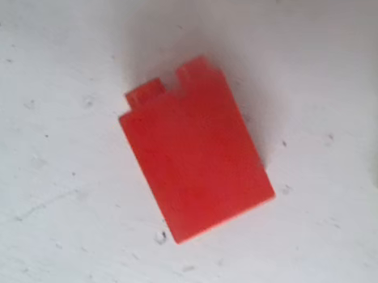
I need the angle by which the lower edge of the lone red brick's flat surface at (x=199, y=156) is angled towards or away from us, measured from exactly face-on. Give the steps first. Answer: Normal (right, down, forward): x=-0.04, y=0.14, z=-0.99
Result: 10 degrees away.
